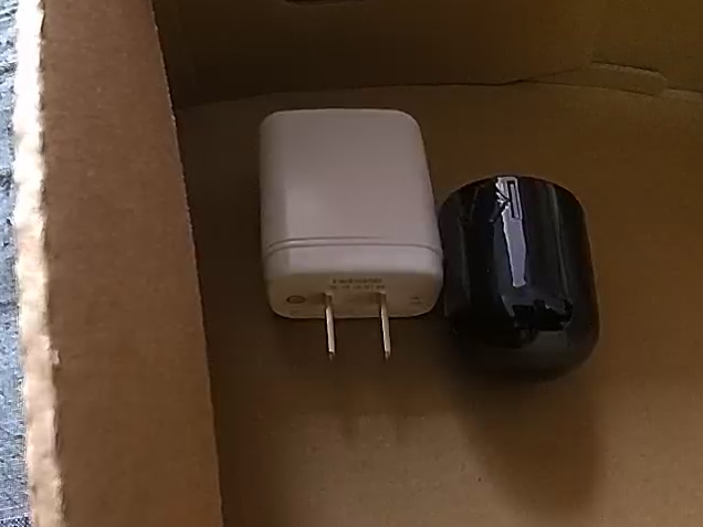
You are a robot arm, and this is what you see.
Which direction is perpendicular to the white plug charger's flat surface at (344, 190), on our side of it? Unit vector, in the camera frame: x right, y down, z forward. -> x=0.06, y=-0.48, z=-0.88
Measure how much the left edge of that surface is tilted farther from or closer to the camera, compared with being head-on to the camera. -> closer to the camera by 4 degrees
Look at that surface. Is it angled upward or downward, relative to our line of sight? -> upward
